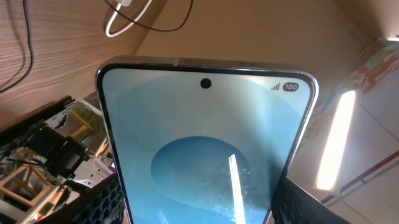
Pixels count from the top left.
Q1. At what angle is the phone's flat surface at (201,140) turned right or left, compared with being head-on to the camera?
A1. 1° left

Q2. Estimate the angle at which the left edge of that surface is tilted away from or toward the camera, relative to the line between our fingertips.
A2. 1° away

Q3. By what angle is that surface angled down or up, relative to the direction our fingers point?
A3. 0°

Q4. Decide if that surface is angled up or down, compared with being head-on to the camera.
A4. Down

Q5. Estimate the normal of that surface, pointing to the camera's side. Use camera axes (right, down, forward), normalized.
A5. [-0.02, 0.44, -0.90]

